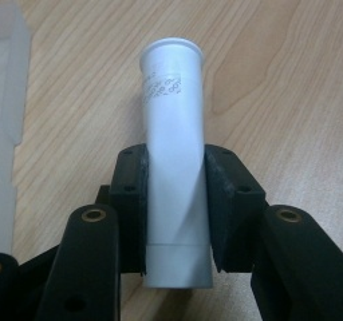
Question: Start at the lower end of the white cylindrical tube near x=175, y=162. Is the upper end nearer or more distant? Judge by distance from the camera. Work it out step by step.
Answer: Ends: upper x=170, y=38; lower x=180, y=288
Axis, lower to upper (right, down, forward): x=-0.03, y=-0.95, z=0.30
Result: More distant

